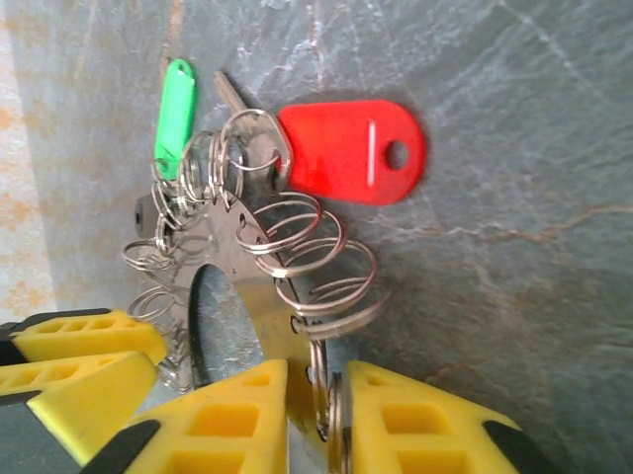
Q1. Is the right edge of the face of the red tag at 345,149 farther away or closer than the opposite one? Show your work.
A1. Normal (right, down, forward): [-0.71, 0.12, -0.69]
Result: closer

